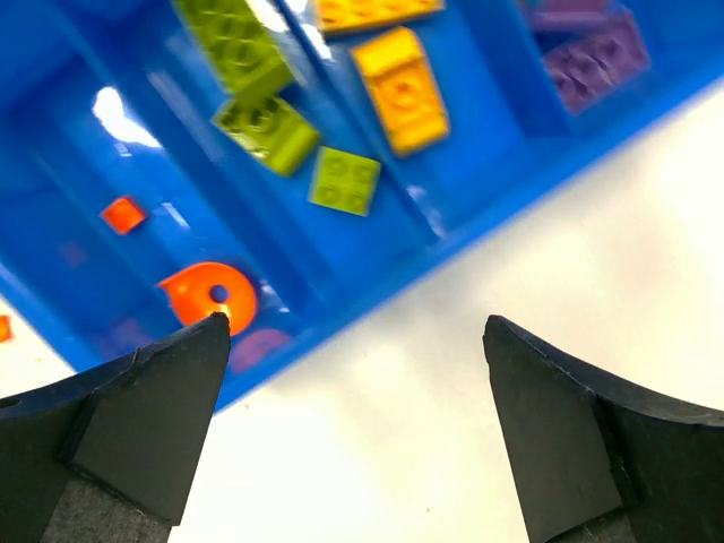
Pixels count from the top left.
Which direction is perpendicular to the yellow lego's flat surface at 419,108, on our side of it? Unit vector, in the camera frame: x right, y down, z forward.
(0.06, 0.26, -0.96)
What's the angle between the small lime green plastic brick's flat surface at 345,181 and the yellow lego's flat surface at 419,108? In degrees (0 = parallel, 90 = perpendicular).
3 degrees
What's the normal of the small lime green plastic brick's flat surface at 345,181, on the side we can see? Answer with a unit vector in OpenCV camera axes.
(0.02, 0.29, -0.96)
